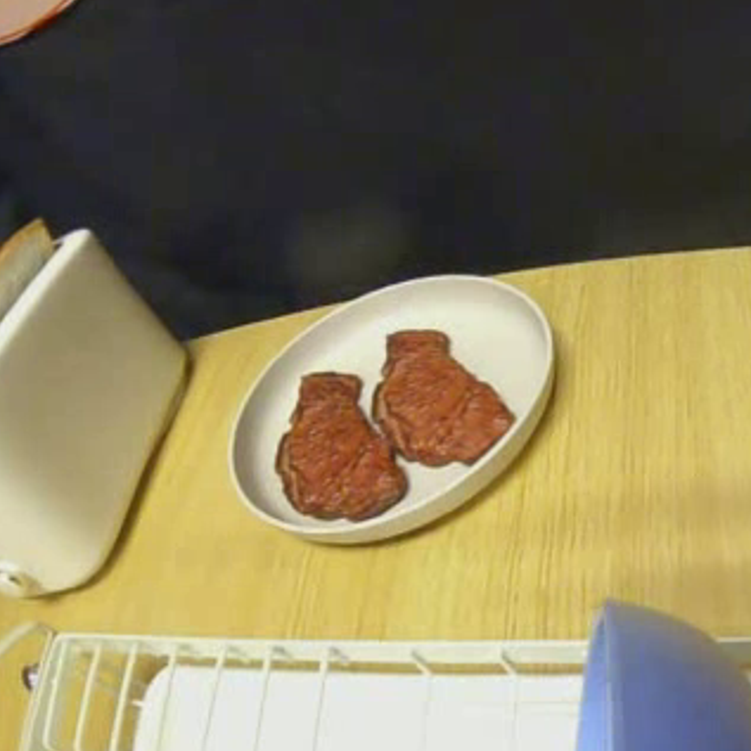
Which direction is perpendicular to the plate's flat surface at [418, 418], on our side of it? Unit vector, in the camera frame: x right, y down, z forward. [-0.39, -0.69, -0.61]
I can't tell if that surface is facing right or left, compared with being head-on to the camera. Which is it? left
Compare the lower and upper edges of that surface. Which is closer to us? the lower edge
